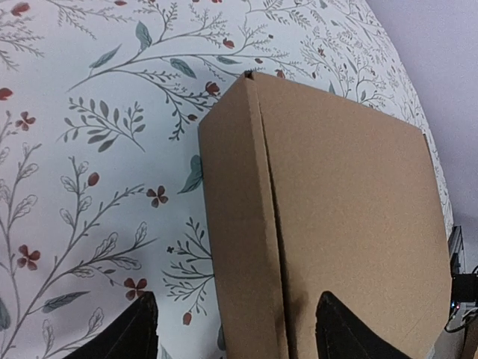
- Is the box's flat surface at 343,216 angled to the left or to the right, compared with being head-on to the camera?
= to the right
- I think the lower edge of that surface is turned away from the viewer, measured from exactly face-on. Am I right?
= no
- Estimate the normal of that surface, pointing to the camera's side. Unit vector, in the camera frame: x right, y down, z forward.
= x=0.48, y=-0.22, z=-0.85
